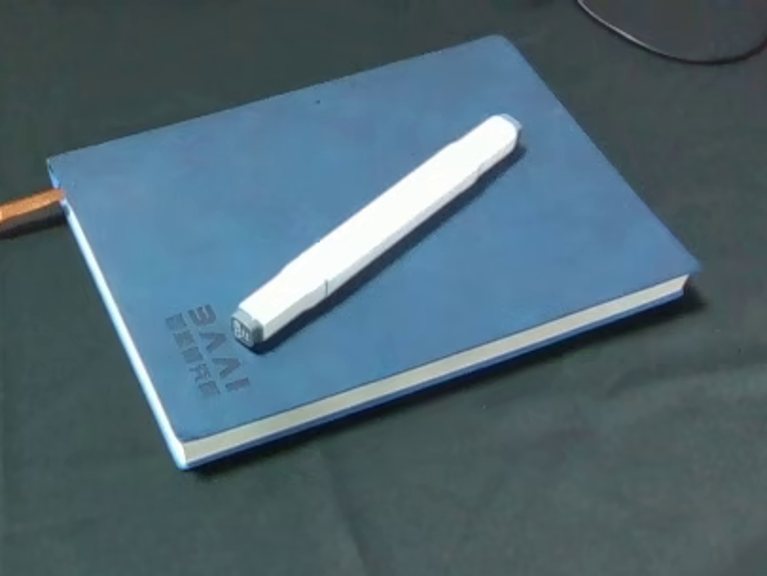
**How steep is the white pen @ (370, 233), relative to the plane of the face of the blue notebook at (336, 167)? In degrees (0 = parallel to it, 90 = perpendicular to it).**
0 degrees

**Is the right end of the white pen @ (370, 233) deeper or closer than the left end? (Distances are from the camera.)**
deeper

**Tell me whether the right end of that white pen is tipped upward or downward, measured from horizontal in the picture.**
up

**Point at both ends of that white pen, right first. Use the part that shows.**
(516, 120) and (235, 336)

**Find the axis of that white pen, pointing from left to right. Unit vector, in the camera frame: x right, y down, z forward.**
x=0.64, y=-0.51, z=0.57

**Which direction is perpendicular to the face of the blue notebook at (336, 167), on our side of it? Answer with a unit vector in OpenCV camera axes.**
x=0.11, y=-0.67, z=-0.73

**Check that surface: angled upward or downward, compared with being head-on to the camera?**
up

